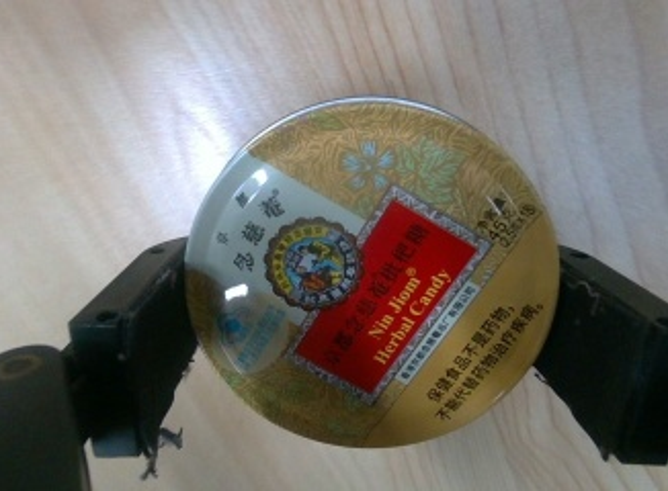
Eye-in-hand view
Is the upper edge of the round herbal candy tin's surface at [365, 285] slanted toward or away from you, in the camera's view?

toward

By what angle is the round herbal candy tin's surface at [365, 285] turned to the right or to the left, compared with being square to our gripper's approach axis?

4° left

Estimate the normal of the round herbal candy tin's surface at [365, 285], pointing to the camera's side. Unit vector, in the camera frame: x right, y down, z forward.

x=-0.02, y=0.25, z=-0.97

